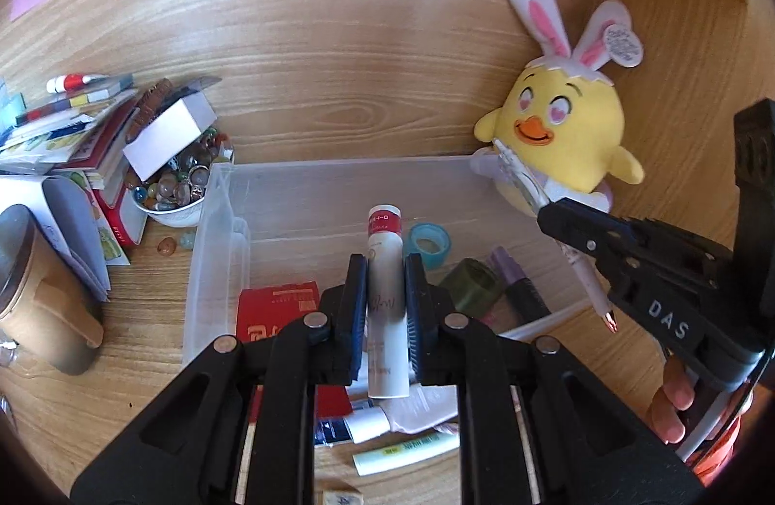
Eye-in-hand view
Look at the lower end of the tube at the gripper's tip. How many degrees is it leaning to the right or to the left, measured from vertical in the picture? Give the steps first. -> Ends: lower (389, 399); upper (384, 204)
Result: 2° to the right
